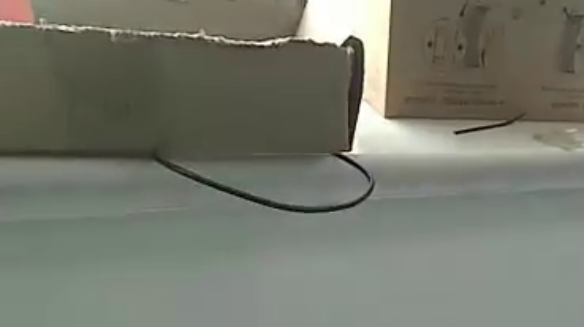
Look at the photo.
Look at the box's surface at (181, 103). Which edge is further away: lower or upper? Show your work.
Normal (right, down, forward): [0.07, 0.47, -0.88]
Result: Lower

